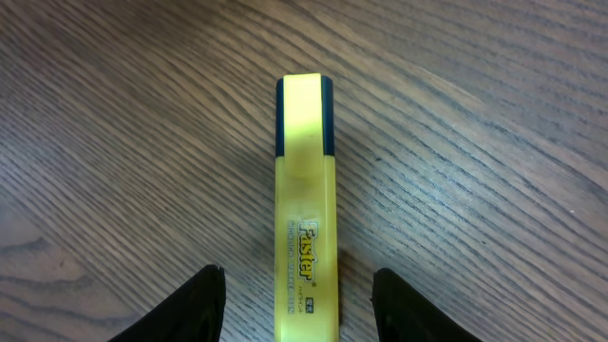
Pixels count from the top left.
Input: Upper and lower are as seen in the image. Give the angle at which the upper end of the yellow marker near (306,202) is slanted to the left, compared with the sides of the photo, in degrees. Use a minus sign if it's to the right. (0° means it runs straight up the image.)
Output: 1
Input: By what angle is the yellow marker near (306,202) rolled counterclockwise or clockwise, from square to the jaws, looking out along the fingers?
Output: 1 degree CCW.
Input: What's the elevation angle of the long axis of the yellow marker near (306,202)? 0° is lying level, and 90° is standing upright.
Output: 1 degree.
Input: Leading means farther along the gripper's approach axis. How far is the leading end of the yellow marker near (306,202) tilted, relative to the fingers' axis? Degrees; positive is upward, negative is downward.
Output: 59
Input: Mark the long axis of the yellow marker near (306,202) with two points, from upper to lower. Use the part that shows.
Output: (305,74) and (307,341)
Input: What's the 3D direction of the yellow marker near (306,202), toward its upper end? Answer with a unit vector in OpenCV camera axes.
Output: x=-0.01, y=-0.99, z=0.10
